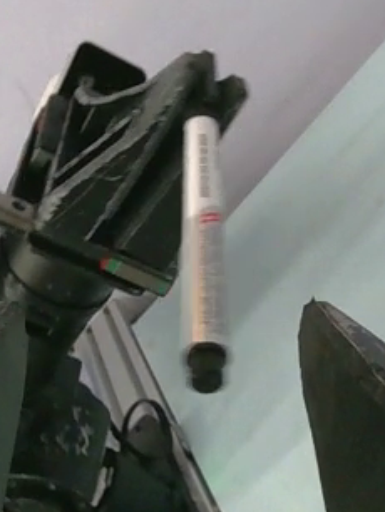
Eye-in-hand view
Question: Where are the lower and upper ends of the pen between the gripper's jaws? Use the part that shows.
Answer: (208, 394) and (199, 116)

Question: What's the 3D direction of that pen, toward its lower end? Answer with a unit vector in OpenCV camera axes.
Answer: x=0.01, y=0.69, z=-0.72

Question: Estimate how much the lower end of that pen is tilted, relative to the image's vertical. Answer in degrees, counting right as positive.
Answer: 2

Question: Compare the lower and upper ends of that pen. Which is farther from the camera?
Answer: the upper end

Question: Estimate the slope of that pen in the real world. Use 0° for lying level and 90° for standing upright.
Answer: 3°

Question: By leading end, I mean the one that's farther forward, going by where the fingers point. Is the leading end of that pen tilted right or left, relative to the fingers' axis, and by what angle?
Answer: right by 1°

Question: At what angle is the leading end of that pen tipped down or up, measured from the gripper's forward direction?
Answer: down by 9°

